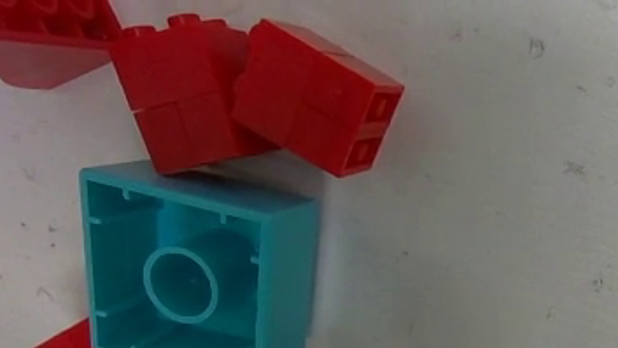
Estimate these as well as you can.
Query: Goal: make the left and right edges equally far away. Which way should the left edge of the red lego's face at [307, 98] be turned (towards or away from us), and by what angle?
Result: Turn it 21 degrees towards us.
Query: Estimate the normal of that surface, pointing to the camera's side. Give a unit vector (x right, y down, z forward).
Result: (-0.36, 0.13, -0.92)
